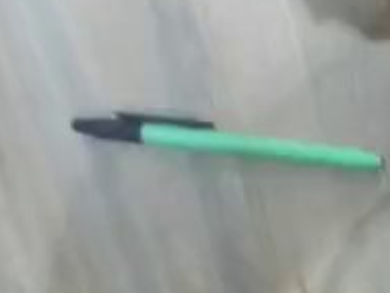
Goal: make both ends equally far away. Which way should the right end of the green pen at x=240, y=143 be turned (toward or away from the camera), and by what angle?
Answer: turn it 22° away from the camera
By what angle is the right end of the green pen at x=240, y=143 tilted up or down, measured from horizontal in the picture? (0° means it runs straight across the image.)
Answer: 8° down
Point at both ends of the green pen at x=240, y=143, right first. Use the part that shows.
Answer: x=382, y=164 and x=73, y=119
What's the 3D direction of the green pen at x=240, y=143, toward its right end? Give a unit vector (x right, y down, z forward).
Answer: (0.91, 0.10, -0.40)
